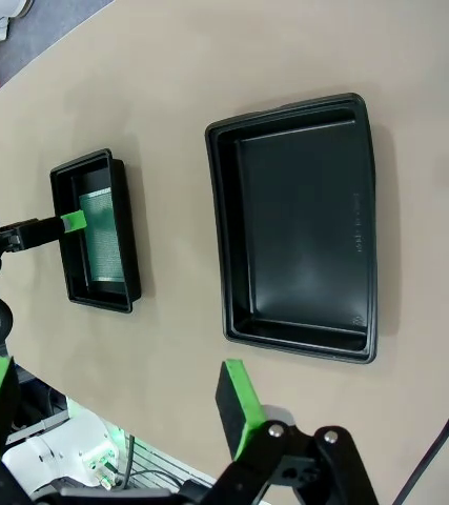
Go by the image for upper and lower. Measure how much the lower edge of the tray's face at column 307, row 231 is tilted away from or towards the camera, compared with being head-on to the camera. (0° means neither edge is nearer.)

7° away from the camera

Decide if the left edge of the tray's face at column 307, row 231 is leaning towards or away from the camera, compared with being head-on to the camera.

away from the camera

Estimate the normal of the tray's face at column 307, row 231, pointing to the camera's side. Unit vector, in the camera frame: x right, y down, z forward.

x=-0.55, y=0.16, z=-0.82

